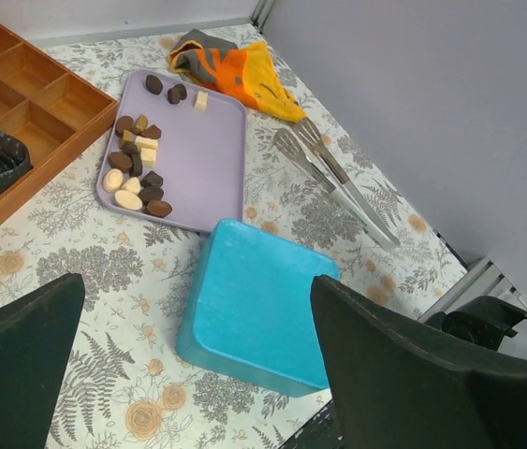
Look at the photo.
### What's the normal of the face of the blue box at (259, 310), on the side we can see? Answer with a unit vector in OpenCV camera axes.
(0.43, -0.52, -0.74)

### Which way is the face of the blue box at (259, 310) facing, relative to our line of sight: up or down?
Up.

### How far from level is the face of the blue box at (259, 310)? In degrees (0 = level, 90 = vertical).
1°.

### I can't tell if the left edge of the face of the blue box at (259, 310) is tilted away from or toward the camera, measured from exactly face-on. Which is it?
Toward.

